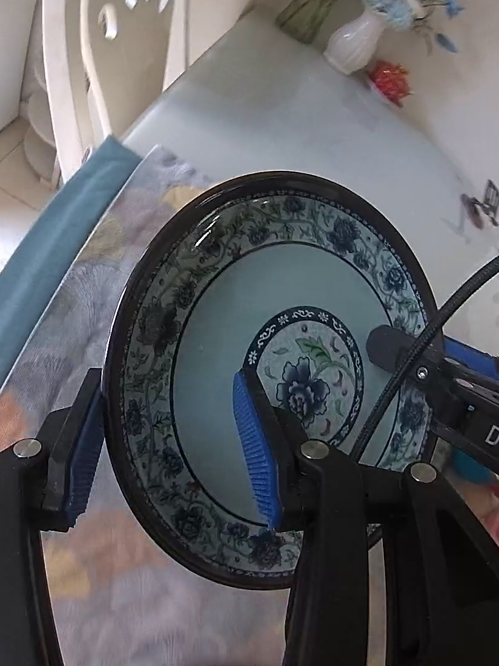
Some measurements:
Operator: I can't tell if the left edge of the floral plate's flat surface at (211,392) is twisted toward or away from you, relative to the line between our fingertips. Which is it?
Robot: toward
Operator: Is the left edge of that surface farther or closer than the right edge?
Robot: closer
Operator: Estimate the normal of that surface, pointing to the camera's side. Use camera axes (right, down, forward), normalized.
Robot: x=0.52, y=-0.19, z=-0.83
